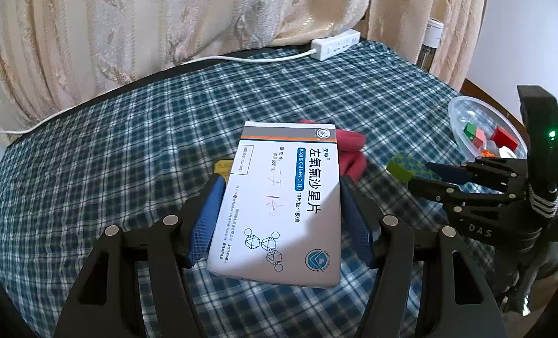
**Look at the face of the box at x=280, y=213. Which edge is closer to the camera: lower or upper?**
lower

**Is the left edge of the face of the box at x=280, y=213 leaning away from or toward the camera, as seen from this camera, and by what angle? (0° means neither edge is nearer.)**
4° away

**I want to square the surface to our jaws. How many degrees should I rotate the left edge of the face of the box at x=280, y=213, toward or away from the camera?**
turn it 4° toward the camera

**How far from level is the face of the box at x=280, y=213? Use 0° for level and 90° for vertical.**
5°

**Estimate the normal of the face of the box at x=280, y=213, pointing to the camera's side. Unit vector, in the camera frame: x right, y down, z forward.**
x=-0.06, y=-0.55, z=-0.84

